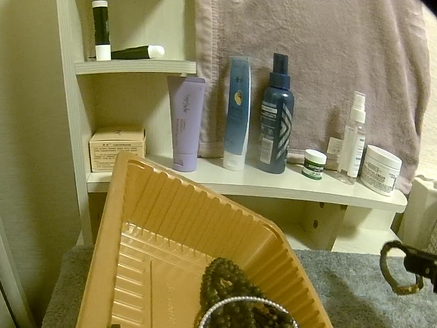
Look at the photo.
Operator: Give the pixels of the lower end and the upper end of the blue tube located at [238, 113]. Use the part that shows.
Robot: [233, 170] and [241, 56]
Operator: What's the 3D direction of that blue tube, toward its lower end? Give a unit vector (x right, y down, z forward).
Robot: (-0.13, 0.97, 0.21)
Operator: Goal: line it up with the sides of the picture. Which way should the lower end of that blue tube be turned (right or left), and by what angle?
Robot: turn it right by 4 deg
